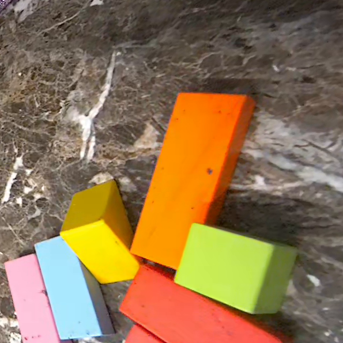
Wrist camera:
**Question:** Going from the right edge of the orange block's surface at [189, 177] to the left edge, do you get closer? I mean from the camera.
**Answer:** no

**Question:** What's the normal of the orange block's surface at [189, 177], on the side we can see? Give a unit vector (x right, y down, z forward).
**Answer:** x=-0.38, y=-0.13, z=-0.92

